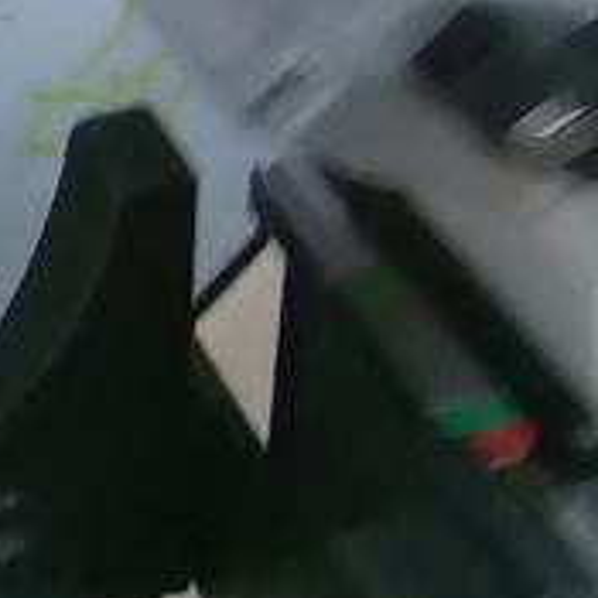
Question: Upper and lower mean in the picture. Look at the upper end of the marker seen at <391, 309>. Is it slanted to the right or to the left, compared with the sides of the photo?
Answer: left

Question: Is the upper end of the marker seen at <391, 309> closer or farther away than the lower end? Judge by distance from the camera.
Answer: farther away

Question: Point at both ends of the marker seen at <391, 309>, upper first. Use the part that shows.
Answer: <275, 164> and <518, 465>

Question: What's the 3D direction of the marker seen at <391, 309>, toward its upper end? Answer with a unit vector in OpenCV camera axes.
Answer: (-0.38, -0.65, 0.65)

